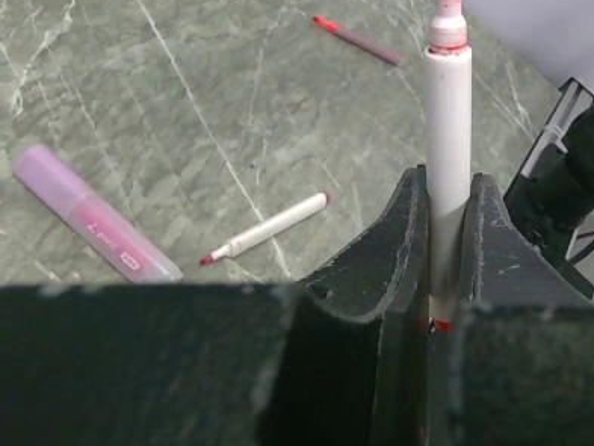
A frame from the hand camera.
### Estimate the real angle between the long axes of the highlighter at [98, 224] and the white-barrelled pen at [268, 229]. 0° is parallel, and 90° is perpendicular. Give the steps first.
Ends: left [21, 153]; right [168, 290]
Axis, right to left (right, down, forward): (-0.72, -0.69, 0.09)
Other ends: right [330, 196]; left [201, 264]
Other axis, left to right: (0.71, -0.38, 0.60)
Result: 79 degrees

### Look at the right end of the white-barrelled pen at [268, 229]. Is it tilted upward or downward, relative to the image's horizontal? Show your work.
Ends: right [330, 196]; left [201, 264]
Result: upward

